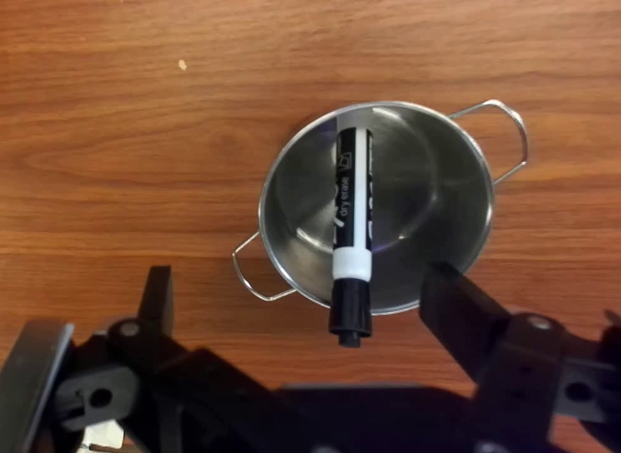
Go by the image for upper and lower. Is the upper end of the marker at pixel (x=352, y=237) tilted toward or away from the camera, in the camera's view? away
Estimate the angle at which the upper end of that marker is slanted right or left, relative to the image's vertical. right by 1 deg
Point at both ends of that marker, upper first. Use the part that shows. (x=354, y=127) and (x=350, y=347)
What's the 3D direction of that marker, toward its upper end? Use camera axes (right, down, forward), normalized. x=0.05, y=-0.92, z=0.39
